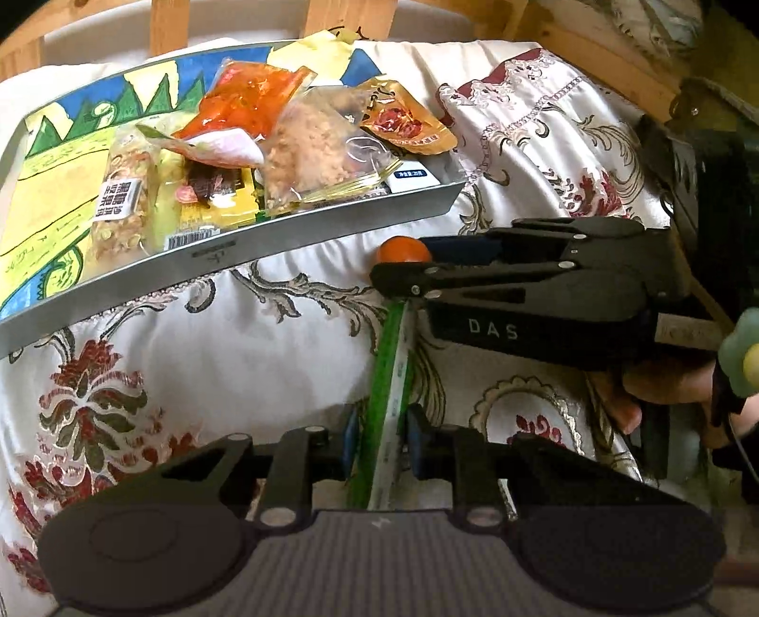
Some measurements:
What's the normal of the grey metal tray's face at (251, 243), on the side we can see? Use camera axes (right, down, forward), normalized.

(0.44, 0.83, -0.36)

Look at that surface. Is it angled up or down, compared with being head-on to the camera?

Down.

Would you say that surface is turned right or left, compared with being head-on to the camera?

Right.

